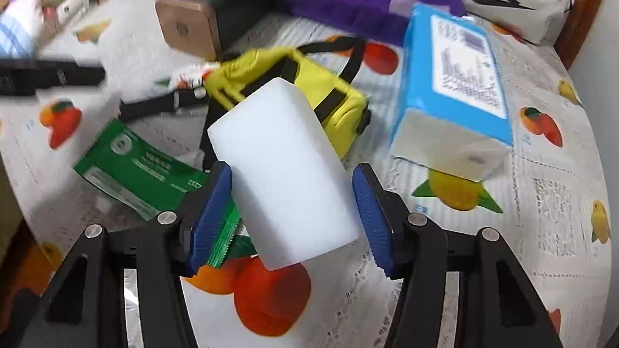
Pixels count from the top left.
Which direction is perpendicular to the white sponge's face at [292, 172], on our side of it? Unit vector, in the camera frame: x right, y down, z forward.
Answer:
(-0.25, -0.09, -0.97)
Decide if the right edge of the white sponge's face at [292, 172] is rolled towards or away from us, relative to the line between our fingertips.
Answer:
towards us
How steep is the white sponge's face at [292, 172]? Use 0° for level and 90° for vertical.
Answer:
28 deg
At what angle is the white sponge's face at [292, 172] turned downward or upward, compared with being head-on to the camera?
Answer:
upward by 6 deg
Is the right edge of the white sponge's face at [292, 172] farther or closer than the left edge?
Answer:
closer
